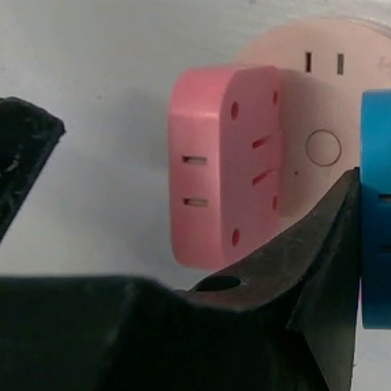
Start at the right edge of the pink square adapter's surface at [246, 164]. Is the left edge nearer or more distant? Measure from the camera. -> Nearer
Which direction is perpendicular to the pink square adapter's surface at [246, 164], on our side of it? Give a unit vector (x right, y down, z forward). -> x=0.88, y=0.08, z=-0.46
